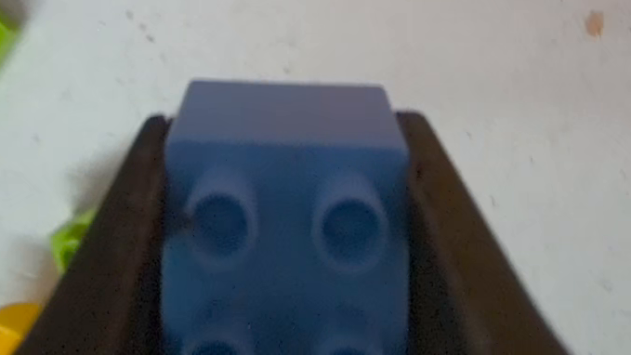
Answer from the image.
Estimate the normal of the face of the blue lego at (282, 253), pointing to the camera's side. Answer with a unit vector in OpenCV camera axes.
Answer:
[0.07, 0.41, -0.91]
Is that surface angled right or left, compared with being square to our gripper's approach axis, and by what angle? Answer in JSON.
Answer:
{"direction": "none", "degrees": 0}
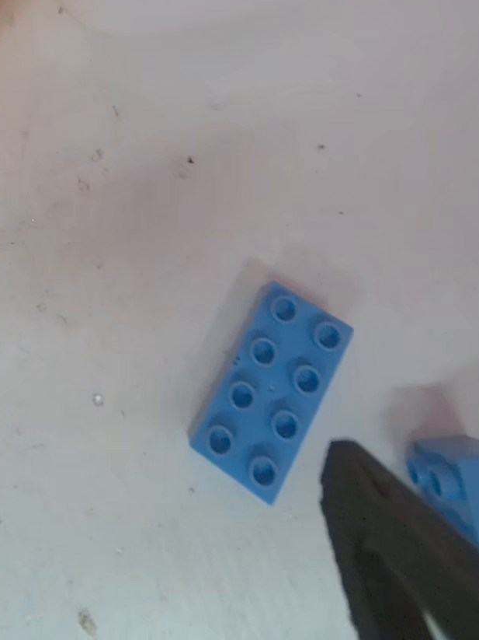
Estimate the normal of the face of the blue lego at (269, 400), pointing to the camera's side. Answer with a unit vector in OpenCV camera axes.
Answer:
[0.13, -0.05, -0.99]
